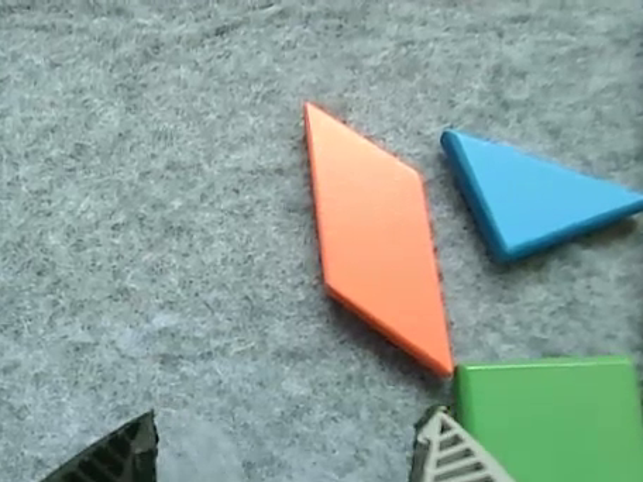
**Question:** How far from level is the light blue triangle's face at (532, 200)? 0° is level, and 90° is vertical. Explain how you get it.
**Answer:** Normal (right, down, forward): (0.01, -0.34, -0.94)
Up: (0.00, -0.34, -0.94)
Result: 0°.

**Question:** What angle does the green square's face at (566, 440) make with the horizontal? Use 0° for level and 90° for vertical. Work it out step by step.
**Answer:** Normal (right, down, forward): (0.00, -0.34, -0.94)
Up: (0.00, -0.34, -0.94)
Result: 0°.

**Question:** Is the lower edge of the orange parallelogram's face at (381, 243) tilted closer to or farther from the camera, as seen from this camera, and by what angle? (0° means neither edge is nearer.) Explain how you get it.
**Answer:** Normal (right, down, forward): (0.02, -0.35, -0.94)
Result: 20° closer.

